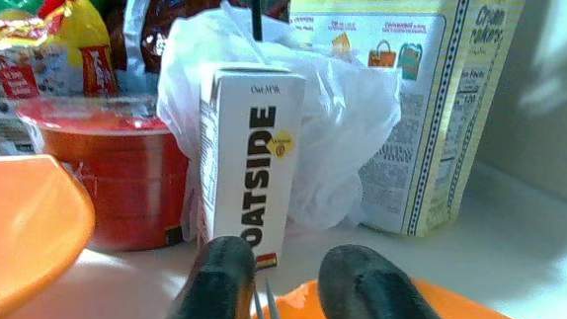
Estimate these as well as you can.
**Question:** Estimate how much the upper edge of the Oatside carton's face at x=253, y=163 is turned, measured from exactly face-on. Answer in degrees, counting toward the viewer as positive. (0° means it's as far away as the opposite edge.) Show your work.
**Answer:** Normal (right, down, forward): x=0.41, y=0.36, z=-0.84
Result: 23

